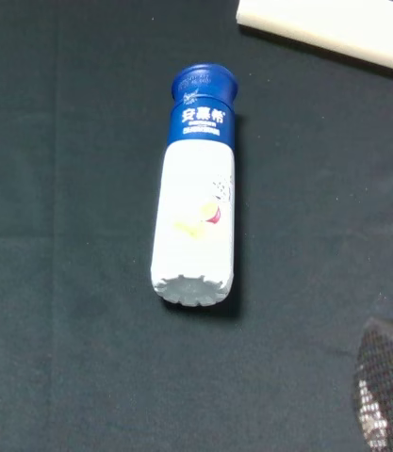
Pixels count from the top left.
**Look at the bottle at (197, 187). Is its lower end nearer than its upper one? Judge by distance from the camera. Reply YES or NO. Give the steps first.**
Ends: lower (188, 305); upper (206, 64)
Axis, upper to lower (right, down, forward): (-0.06, 0.84, -0.54)
Result: YES

